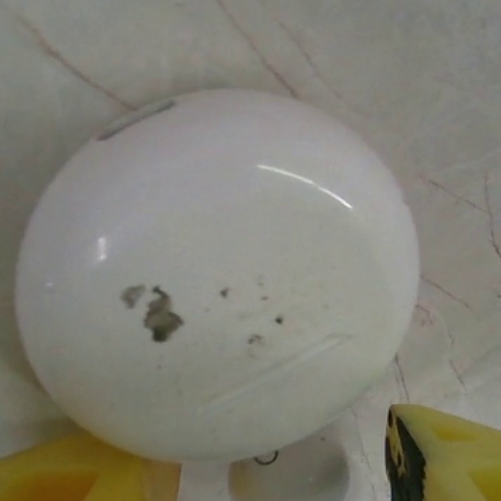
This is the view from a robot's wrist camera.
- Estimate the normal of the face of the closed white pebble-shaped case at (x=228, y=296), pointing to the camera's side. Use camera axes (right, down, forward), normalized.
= x=0.16, y=0.37, z=-0.91
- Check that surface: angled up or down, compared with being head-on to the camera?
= down
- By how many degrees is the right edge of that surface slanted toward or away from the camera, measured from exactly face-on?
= away by 8°
